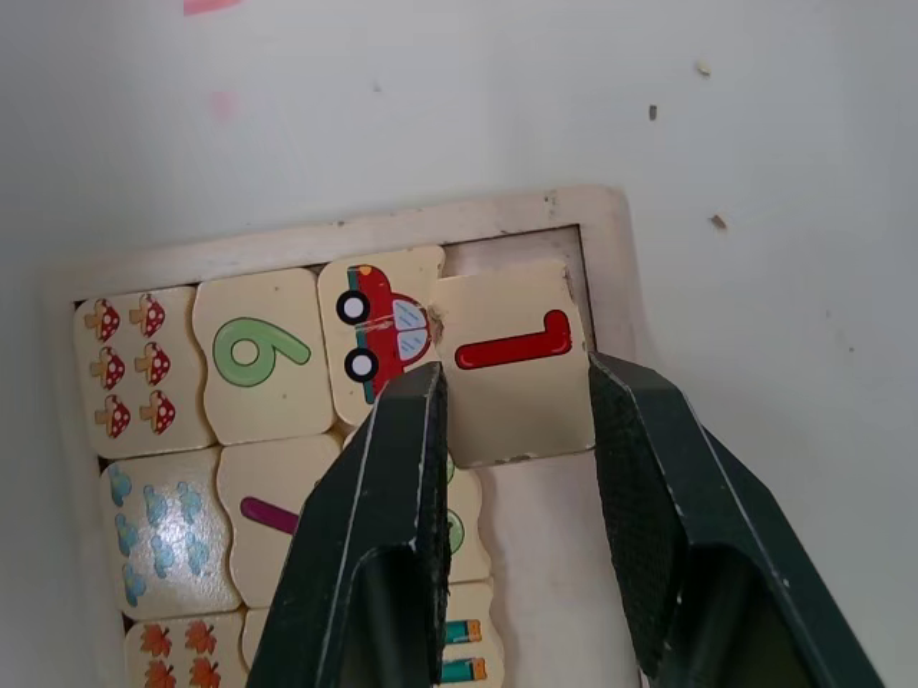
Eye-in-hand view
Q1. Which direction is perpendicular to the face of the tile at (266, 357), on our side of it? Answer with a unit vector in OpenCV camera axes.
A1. (-0.08, 0.03, -1.00)

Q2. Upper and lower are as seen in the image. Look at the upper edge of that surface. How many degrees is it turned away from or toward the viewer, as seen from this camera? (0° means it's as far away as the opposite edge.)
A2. toward by 3 deg

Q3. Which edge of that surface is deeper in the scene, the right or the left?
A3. left

